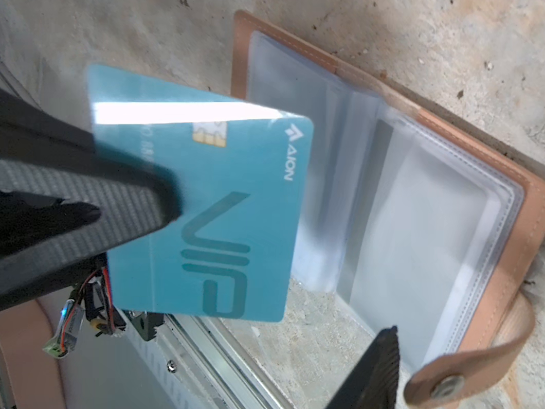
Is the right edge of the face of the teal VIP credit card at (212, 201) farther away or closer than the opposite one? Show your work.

Normal (right, down, forward): (-0.31, 0.54, -0.78)
Result: closer

